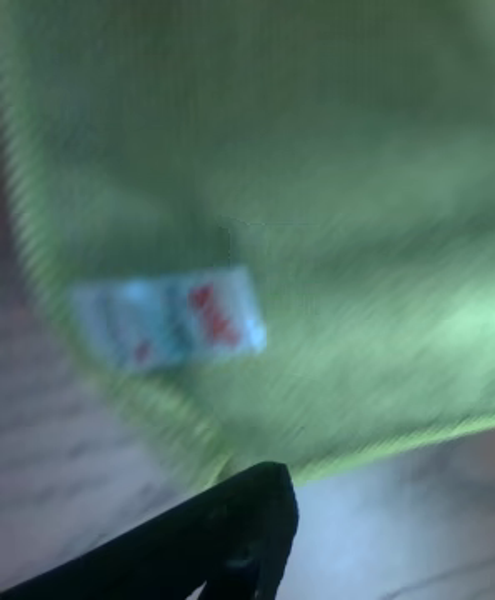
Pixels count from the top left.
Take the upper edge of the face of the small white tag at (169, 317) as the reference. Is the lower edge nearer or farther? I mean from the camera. farther
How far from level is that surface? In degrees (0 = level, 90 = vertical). 0 degrees
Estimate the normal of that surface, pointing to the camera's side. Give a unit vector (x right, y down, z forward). [0.00, 0.18, -0.98]
